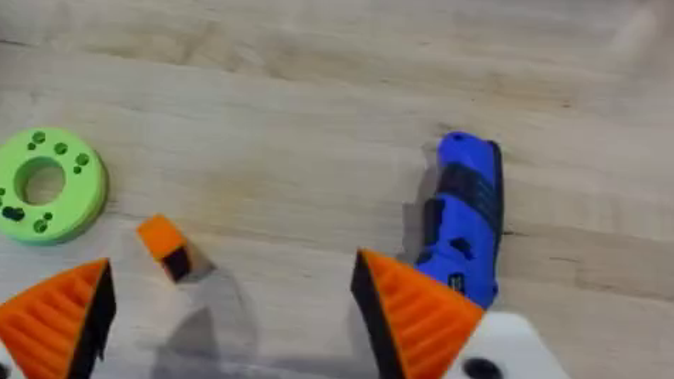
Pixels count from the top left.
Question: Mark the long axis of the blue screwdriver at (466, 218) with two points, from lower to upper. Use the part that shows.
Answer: (459, 305) and (474, 131)

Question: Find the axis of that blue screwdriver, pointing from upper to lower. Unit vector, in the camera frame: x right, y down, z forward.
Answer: (-0.15, 0.90, -0.41)

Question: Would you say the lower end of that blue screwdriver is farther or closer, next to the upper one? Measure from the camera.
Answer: Closer

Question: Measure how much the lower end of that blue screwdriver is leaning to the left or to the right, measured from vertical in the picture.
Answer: Left by 5 degrees

